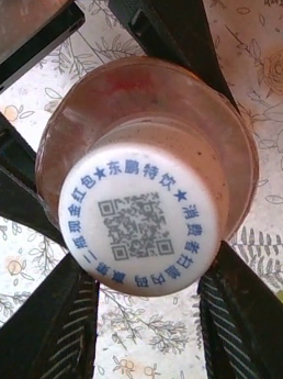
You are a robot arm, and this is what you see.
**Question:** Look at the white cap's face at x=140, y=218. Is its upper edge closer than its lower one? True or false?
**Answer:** True.

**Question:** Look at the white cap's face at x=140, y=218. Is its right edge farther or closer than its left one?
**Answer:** Closer.

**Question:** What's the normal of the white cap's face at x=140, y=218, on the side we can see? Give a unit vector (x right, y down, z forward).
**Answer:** [-0.17, 0.38, -0.91]

